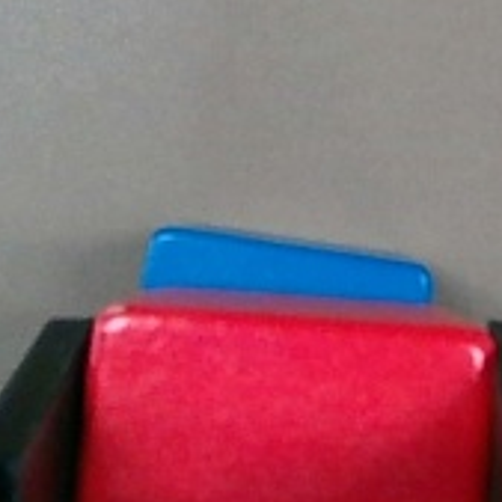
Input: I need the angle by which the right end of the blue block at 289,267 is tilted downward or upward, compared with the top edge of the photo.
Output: 6 degrees down
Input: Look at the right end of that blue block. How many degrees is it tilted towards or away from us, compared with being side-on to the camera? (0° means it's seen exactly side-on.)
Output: 6 degrees away
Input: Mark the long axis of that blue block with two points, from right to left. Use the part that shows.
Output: 433,283 and 145,251
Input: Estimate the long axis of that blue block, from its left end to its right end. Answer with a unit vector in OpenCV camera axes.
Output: [0.99, 0.12, 0.07]
